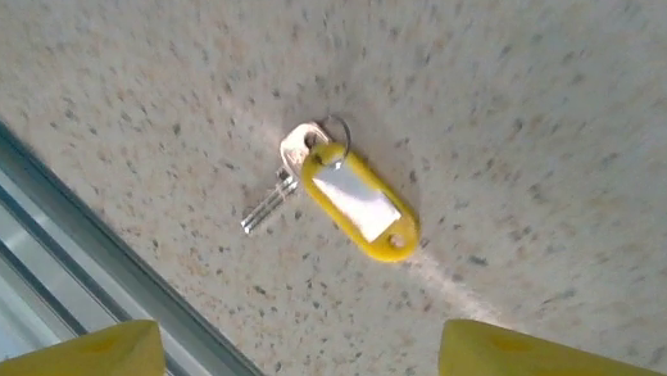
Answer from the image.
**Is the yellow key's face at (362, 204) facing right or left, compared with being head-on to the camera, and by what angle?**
16° left.

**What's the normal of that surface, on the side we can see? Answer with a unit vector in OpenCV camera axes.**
[-0.32, 0.23, -0.92]

